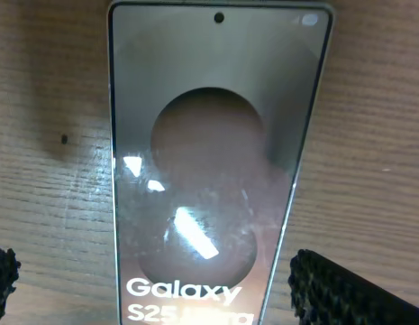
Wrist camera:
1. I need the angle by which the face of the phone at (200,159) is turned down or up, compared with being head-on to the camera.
22° down
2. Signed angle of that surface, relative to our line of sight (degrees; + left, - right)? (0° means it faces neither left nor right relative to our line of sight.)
-7
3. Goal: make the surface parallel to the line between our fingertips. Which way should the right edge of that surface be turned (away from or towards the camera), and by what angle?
Turn it 2° away from the camera
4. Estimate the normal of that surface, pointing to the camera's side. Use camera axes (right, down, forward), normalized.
[0.14, 0.39, -0.91]
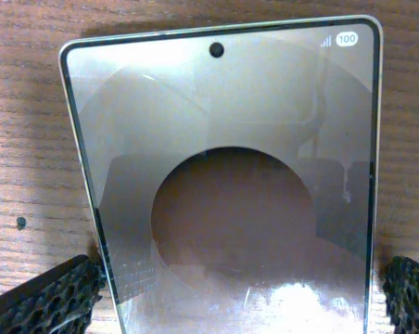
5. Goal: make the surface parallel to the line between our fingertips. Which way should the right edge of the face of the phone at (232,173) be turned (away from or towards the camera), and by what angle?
Turn it 1° towards the camera
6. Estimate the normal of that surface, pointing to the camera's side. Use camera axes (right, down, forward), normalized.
[-0.10, 0.25, -0.96]
